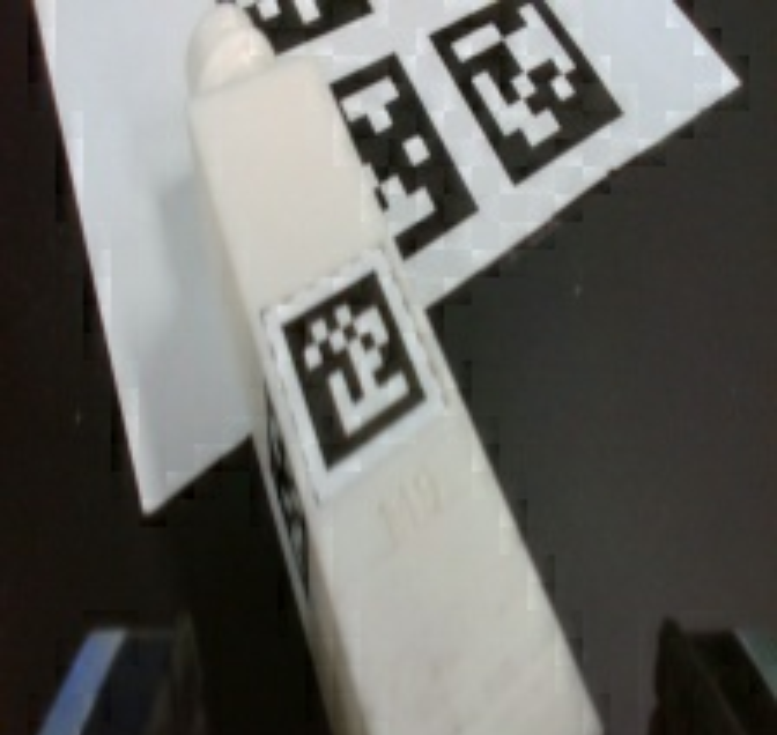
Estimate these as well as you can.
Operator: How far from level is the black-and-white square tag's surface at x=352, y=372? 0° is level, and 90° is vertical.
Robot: 1 degree.
